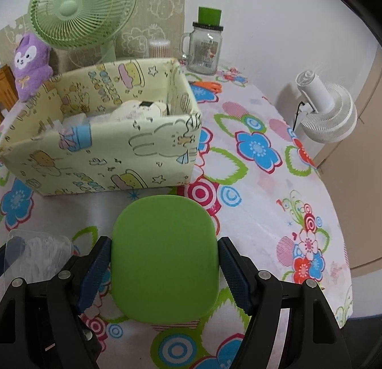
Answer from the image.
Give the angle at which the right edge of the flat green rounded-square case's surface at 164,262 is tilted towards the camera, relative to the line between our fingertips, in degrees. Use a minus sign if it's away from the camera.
2
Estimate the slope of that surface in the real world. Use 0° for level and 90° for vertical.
3°
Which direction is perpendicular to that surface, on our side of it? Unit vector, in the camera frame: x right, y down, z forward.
(0.10, -0.47, -0.87)
